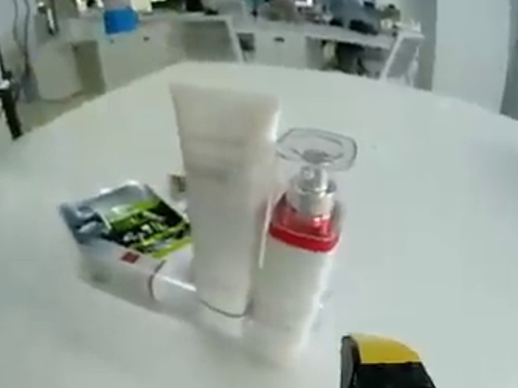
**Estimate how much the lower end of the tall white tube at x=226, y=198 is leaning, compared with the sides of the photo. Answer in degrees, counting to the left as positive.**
1

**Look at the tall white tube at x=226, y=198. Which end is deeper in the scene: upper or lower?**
Lower

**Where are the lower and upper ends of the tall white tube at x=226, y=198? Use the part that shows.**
x=221, y=315 and x=225, y=81

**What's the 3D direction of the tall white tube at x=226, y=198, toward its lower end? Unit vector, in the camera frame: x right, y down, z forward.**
(-0.07, 0.86, 0.50)

